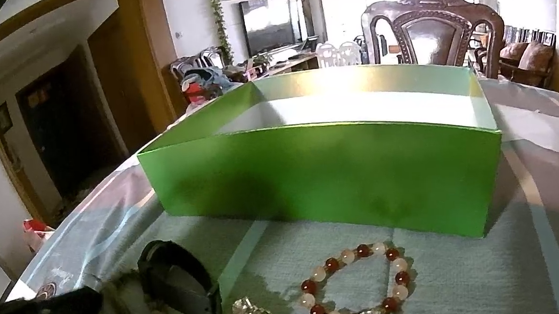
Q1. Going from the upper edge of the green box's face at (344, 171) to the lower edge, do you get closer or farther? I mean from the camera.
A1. farther

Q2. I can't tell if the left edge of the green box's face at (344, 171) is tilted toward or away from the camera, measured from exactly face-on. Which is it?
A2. away

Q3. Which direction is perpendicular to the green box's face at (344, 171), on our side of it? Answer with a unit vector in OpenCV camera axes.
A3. [-0.43, 0.50, -0.76]

